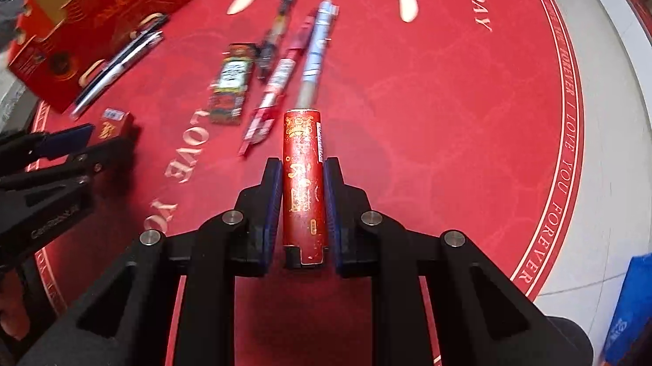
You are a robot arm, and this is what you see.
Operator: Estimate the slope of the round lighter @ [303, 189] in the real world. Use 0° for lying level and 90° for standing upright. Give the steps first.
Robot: Ends: upper [300, 109]; lower [306, 268]
Axis, lower to upper (right, down, forward): (-0.07, -0.96, 0.27)
Up: (-0.02, -0.23, -0.97)
Result: 2 degrees
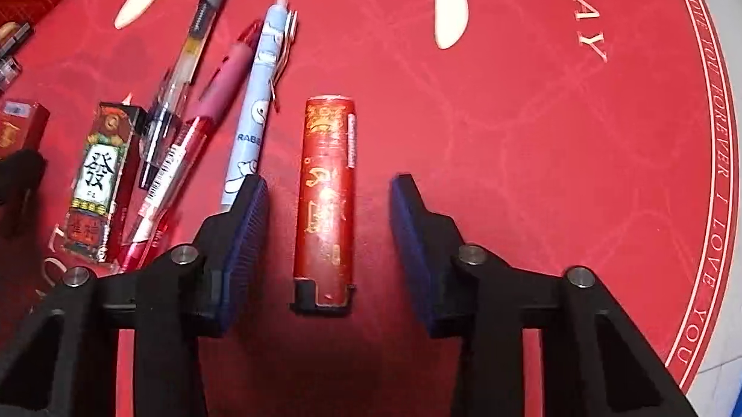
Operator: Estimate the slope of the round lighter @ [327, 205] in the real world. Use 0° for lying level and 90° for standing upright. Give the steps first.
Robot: Ends: upper [333, 95]; lower [320, 315]
Axis, lower to upper (right, down, forward): (0.02, -0.98, 0.18)
Up: (0.06, -0.18, -0.98)
Result: 0 degrees
